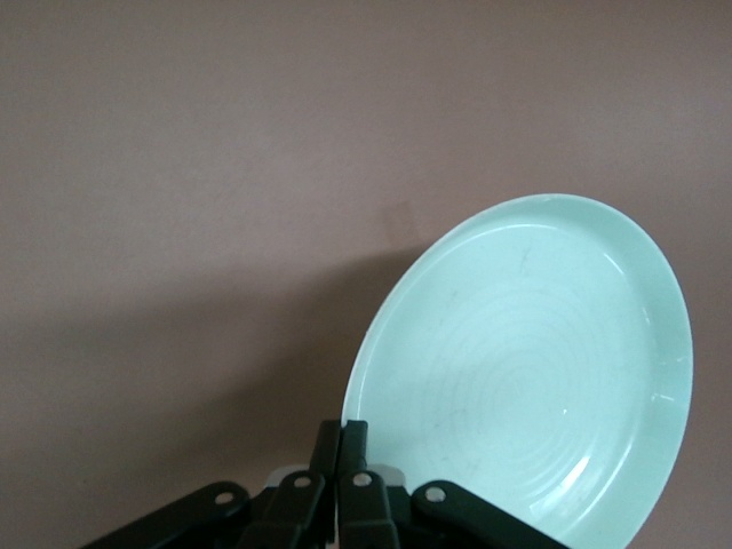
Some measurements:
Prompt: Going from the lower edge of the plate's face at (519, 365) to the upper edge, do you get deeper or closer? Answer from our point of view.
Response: Closer.

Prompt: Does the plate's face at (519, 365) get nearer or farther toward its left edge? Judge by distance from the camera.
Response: Nearer.

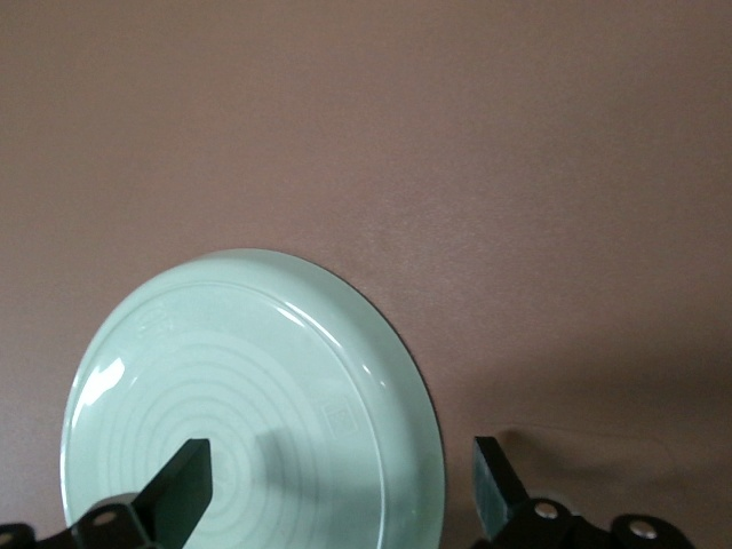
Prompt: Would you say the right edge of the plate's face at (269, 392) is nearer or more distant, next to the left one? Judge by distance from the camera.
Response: Nearer.

